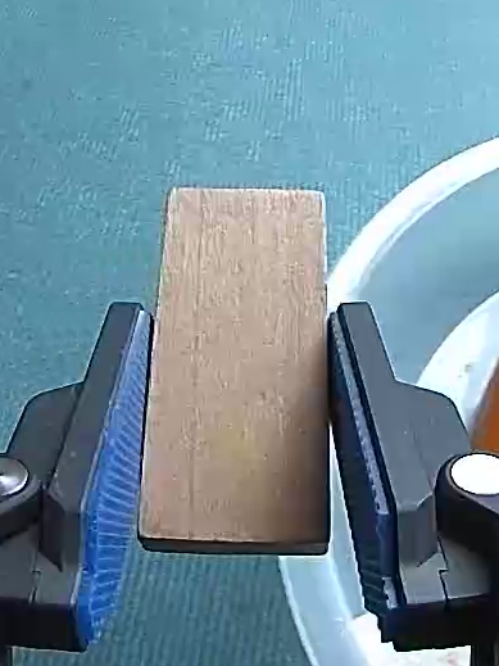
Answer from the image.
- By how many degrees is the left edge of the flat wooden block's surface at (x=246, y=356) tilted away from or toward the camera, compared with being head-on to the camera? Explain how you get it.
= Normal (right, down, forward): x=0.02, y=-0.47, z=-0.88
Result: 1° toward the camera
